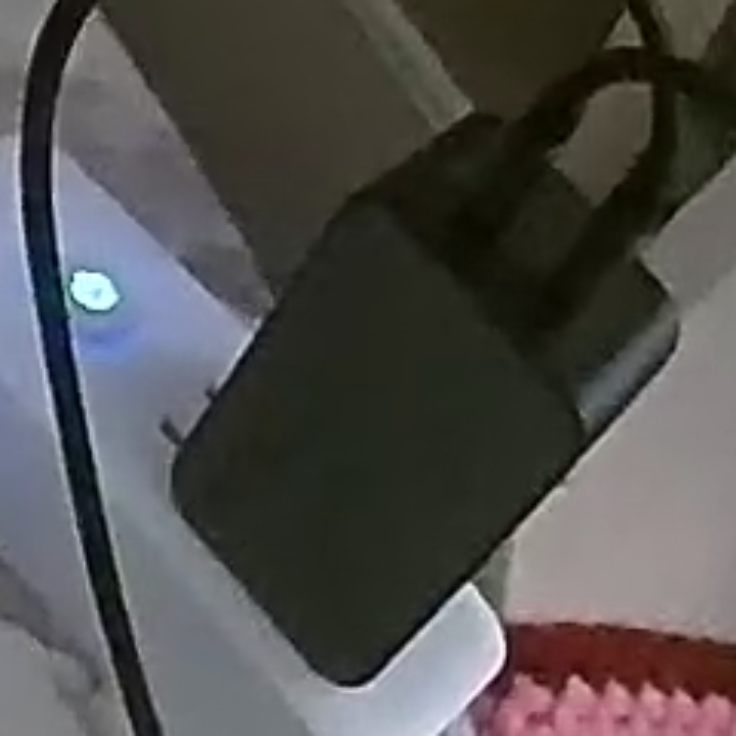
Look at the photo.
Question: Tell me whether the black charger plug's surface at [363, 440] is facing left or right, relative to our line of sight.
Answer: Left

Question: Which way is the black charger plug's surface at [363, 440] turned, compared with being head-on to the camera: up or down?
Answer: Down

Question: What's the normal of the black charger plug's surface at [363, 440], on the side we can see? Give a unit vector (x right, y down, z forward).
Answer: (-0.49, 0.41, -0.77)

